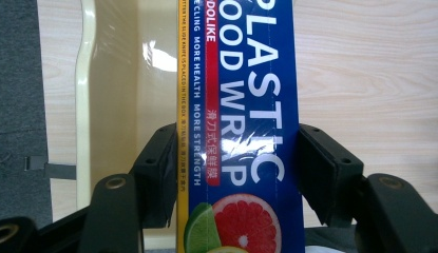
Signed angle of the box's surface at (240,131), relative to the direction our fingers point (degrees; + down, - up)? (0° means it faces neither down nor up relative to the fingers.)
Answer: -27
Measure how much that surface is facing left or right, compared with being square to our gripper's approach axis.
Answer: 8° right
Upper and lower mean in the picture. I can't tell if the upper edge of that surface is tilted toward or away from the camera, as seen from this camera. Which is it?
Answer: away
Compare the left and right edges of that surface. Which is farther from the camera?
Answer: right
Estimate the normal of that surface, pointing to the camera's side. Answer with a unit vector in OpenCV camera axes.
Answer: (0.14, -0.16, -0.98)
